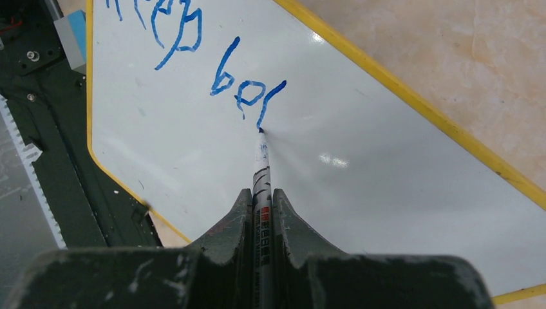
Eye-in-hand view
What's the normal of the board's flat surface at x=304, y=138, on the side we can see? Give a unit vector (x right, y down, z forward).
(-0.44, 0.50, -0.75)

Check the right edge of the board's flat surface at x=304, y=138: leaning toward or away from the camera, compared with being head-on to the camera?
Toward.

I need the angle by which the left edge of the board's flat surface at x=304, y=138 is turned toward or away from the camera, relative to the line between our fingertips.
Away by 26°.

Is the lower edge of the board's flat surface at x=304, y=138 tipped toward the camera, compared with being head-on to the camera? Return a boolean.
False

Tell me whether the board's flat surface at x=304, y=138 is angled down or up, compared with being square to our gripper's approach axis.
Up.

